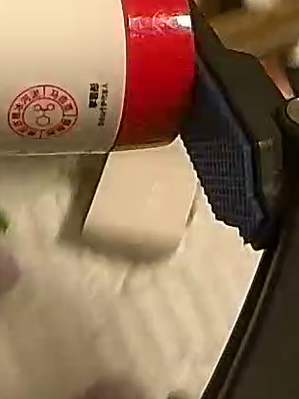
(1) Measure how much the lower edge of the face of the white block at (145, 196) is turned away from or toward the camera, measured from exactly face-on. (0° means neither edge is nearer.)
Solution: Toward by 14°.
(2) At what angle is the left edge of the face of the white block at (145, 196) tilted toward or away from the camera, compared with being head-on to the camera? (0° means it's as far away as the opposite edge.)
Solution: Toward by 7°.
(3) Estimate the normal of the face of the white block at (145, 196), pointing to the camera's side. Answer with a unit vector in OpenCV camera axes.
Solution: (0.13, -0.23, -0.96)
